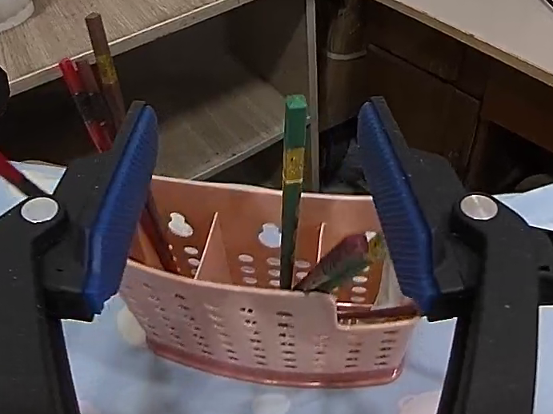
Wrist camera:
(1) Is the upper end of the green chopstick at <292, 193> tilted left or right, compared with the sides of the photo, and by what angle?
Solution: 4° right
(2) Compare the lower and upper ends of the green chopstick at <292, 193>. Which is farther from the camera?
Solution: lower
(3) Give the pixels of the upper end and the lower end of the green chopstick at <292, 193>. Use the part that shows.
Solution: <298, 95> and <284, 289>
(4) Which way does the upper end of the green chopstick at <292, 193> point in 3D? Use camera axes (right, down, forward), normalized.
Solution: [0.02, -0.63, -0.78]
